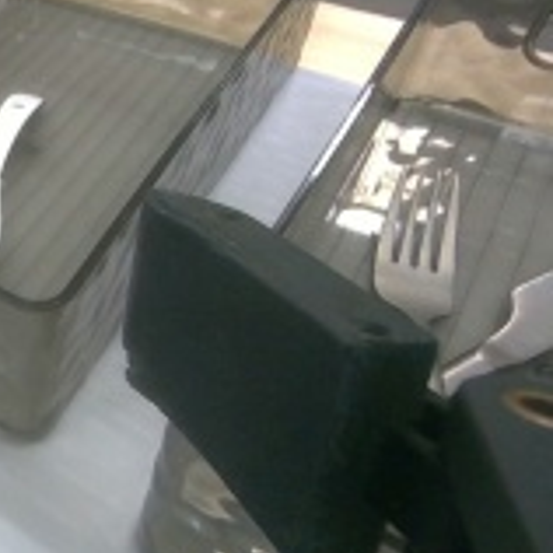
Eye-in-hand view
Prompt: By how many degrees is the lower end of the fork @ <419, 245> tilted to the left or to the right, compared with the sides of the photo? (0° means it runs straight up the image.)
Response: 6° left.

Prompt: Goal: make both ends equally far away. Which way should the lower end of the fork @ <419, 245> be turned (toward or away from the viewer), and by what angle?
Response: Turn it 48° away from the viewer.

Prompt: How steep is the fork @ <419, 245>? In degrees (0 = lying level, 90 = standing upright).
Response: 1°.

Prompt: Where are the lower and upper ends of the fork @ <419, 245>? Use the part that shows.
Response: <411, 322> and <427, 168>

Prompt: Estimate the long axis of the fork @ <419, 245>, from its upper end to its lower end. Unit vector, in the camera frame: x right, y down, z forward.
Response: (-0.17, 0.70, -0.69)

